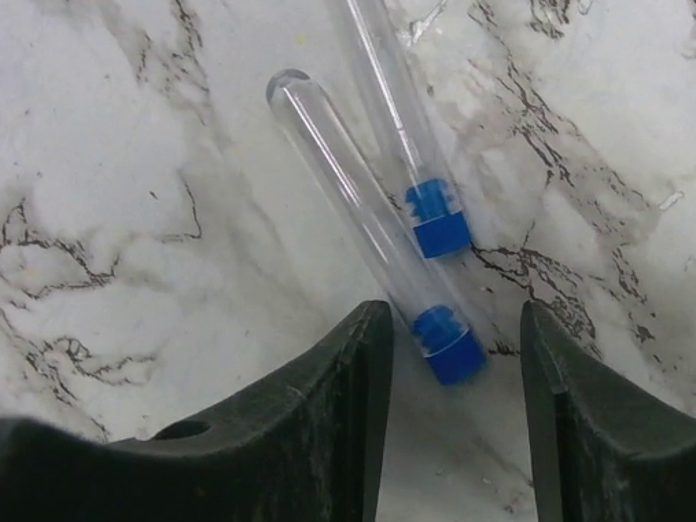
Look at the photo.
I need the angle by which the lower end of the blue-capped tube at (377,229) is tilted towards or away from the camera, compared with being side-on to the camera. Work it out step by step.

Ends: lower (471,376); upper (278,73)
Axis, upper to lower (right, down, forward): [0.53, 0.85, -0.01]
Result: 2° towards

